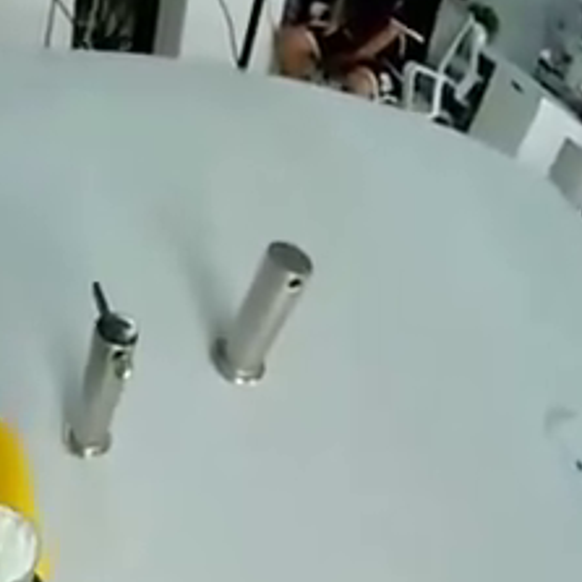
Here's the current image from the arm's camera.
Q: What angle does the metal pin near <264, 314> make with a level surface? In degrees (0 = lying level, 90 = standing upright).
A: 89 degrees
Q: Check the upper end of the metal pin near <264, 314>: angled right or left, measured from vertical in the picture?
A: right
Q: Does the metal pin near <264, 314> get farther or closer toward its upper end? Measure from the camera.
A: closer
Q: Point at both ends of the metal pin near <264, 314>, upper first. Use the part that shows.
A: <296, 248> and <228, 379>
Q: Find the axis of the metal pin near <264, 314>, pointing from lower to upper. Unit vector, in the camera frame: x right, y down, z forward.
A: [0.42, -0.72, -0.55]
